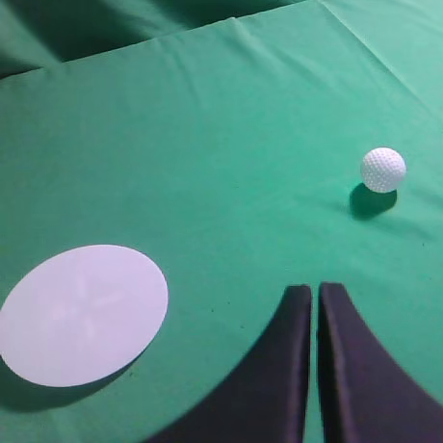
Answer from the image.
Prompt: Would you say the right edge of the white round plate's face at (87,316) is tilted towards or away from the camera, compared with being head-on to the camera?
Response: towards the camera

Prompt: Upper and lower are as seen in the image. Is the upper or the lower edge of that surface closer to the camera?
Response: the lower edge

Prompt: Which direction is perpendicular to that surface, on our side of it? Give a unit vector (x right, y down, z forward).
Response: [-0.09, -0.65, -0.75]

